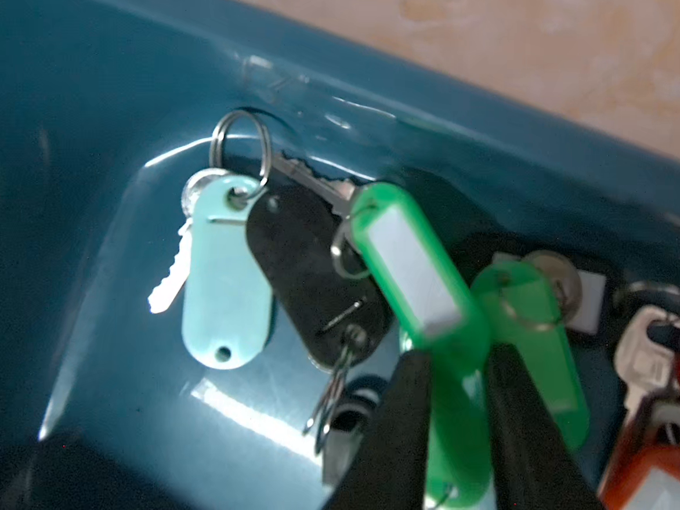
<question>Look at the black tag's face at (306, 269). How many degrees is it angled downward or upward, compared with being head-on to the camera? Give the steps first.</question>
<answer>Normal (right, down, forward): x=-0.33, y=0.12, z=-0.94
Result: 9 deg down</answer>
